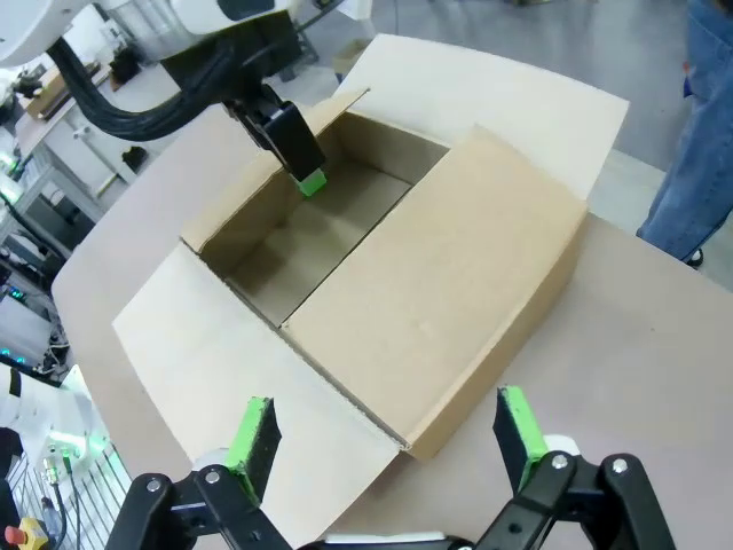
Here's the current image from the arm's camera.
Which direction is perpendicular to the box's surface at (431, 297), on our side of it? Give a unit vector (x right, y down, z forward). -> (-0.08, -0.33, -0.94)
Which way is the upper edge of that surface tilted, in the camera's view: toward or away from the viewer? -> away from the viewer
